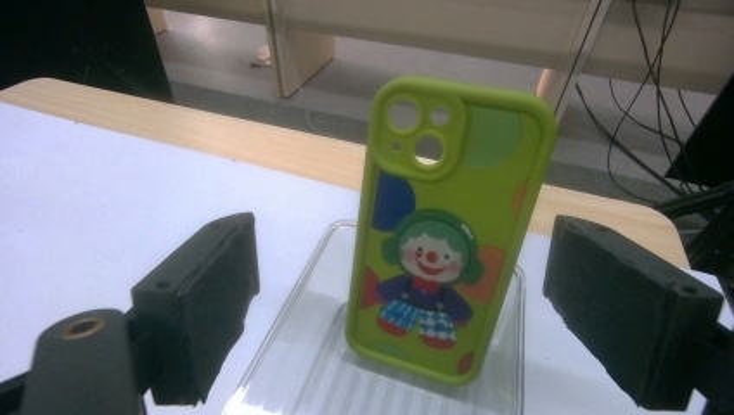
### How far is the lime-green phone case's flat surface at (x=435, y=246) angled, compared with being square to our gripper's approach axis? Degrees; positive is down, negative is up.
4

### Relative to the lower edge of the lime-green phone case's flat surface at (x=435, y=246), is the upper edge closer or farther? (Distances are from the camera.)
Closer.

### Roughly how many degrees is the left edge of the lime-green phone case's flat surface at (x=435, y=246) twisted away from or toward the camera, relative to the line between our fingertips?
Away from the camera by 16 degrees.

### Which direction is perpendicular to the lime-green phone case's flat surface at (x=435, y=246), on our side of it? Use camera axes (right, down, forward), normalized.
[-0.28, 0.36, -0.89]

